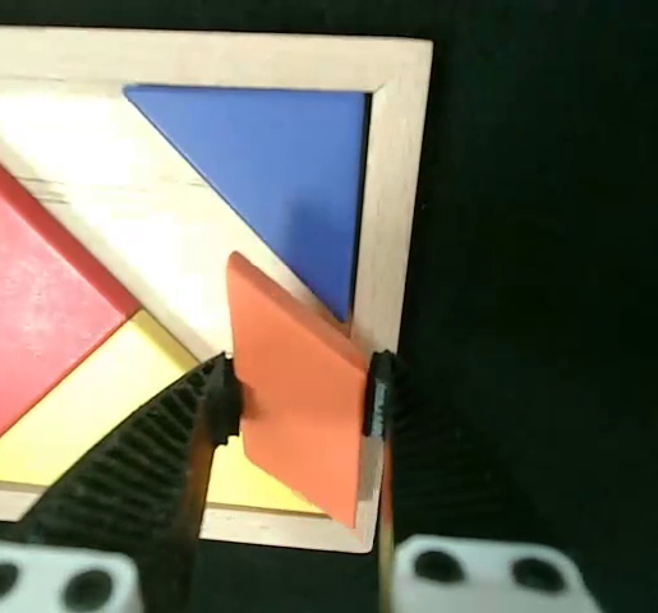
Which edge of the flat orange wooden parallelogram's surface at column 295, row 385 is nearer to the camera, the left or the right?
Right

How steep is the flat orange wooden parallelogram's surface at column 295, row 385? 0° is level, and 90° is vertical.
17 degrees

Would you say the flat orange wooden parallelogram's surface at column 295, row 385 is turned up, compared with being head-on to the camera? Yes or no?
No

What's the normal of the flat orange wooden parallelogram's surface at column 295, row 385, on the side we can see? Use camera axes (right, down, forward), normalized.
(-0.27, 0.46, -0.85)

